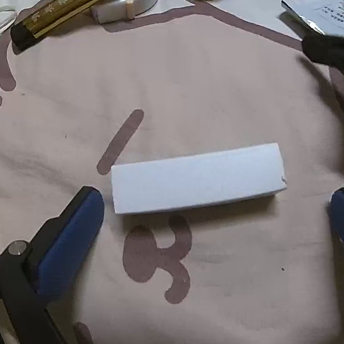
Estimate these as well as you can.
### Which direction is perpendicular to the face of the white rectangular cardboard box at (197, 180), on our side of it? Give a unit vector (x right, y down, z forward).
(-0.10, -0.20, -0.98)

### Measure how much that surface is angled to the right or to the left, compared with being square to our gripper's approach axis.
2 degrees right.

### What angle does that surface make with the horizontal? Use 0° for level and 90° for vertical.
11 degrees.

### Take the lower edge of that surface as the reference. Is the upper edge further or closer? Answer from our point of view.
Further.

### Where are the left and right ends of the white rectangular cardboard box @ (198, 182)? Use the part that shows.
(111, 192) and (284, 167)

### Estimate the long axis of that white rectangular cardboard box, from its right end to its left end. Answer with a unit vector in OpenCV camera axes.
(-0.99, 0.14, 0.08)

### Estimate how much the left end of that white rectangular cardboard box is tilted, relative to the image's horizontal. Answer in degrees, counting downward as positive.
8

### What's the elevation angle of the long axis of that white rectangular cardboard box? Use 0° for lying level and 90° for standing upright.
7 degrees.

